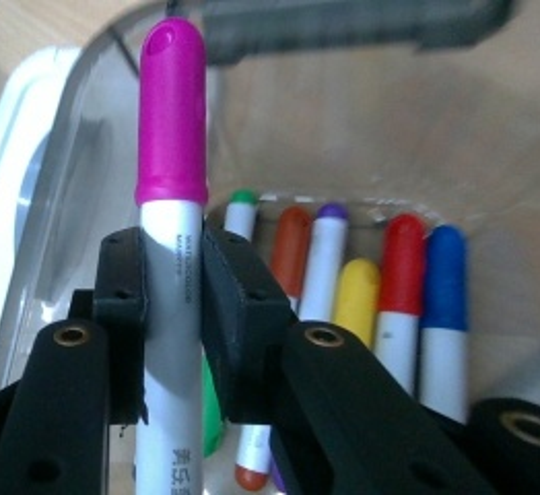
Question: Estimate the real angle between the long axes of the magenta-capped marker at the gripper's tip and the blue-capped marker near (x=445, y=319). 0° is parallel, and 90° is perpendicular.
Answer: 11°

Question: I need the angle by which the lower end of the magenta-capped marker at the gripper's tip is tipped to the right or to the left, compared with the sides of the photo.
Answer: right by 1°

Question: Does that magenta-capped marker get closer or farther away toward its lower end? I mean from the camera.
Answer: closer

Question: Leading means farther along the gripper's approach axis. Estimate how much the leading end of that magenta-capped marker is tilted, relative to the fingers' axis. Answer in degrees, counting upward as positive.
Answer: 65

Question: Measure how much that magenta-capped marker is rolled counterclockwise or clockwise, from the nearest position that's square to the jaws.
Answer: 0°

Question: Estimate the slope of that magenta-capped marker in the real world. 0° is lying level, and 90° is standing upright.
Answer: 11°

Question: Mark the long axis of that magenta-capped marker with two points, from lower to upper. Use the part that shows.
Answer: (x=174, y=203) and (x=172, y=17)

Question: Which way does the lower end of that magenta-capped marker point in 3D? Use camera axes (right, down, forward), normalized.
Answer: [0.04, 0.99, -0.12]

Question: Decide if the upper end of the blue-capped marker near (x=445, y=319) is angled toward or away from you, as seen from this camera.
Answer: away

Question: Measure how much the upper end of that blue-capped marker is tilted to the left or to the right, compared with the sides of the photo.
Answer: right by 1°

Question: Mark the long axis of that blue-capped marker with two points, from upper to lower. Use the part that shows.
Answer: (x=446, y=225) and (x=443, y=417)

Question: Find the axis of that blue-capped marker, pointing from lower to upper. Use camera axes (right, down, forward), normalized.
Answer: [0.10, -0.96, 0.25]

